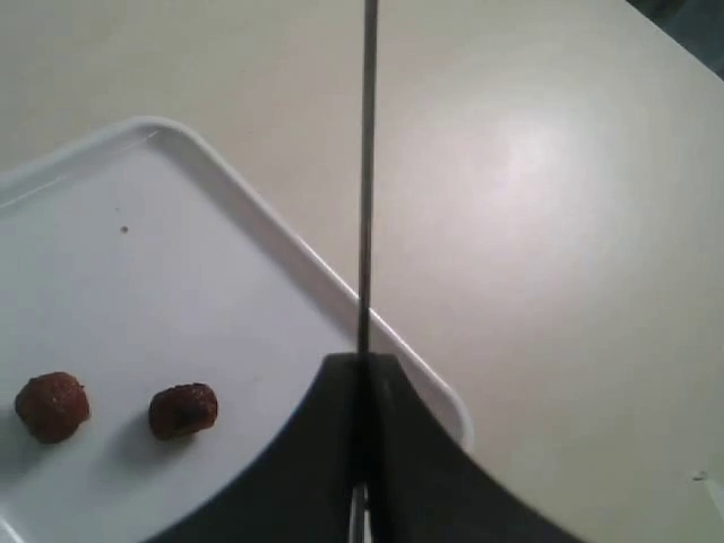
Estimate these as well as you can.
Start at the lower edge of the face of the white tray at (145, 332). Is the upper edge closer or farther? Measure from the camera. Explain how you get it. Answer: Normal (right, down, forward): [0.37, -0.46, -0.81]
Result: farther
